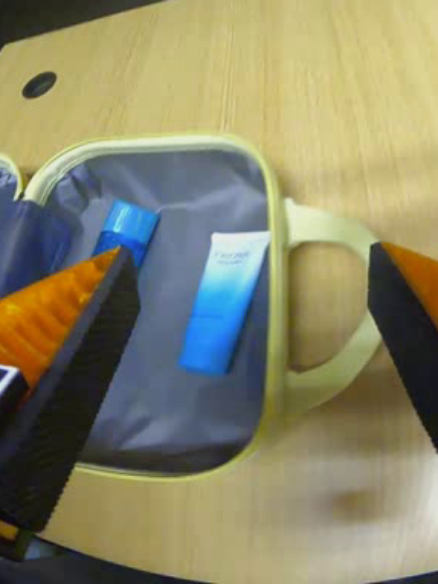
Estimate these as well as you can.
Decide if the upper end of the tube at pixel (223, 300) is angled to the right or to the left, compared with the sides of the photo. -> To the right
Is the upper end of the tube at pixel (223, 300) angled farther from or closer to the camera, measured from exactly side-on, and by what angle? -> 6° farther from the camera
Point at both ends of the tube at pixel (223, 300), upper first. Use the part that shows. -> (245, 226) and (200, 373)
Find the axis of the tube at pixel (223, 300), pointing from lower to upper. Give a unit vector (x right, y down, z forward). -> x=0.25, y=-0.96, z=0.12
